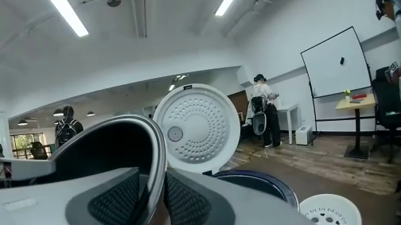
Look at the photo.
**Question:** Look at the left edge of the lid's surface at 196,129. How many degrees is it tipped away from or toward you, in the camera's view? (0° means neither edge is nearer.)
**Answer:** 16° toward

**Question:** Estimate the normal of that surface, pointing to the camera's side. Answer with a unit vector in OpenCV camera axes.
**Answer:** [0.30, -0.11, -0.95]

